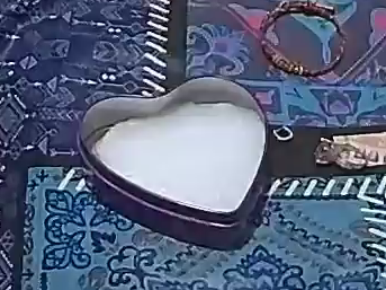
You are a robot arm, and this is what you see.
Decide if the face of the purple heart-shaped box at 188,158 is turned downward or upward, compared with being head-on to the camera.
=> up
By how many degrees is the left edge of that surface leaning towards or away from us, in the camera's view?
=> away by 8 degrees
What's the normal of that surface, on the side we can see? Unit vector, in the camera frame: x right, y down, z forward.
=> [-0.10, -0.66, -0.75]
